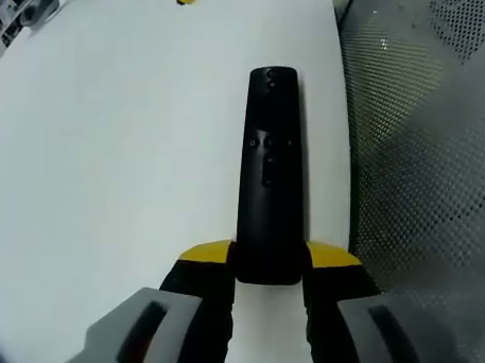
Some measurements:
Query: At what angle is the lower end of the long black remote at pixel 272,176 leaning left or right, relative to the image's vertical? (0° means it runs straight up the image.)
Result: left by 1°
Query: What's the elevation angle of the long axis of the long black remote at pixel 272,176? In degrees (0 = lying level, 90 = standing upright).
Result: 4°
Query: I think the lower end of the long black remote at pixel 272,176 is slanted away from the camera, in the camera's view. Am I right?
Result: no
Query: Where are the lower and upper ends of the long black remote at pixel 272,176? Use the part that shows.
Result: 270,284 and 274,66
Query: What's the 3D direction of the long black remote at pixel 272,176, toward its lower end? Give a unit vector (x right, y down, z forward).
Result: (-0.06, 0.98, -0.17)
